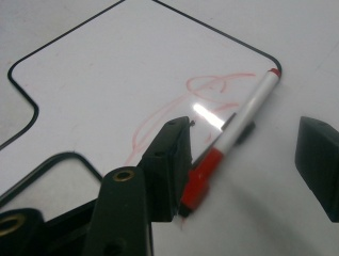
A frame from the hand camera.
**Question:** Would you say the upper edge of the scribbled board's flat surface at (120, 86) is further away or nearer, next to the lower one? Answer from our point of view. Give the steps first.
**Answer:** Normal (right, down, forward): (-0.26, -0.51, -0.82)
Result: further away

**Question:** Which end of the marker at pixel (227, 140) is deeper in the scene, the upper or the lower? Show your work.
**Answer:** Ends: lower (176, 212); upper (277, 69)
Axis, upper to lower (right, down, forward): (-0.62, 0.72, -0.32)
Result: upper

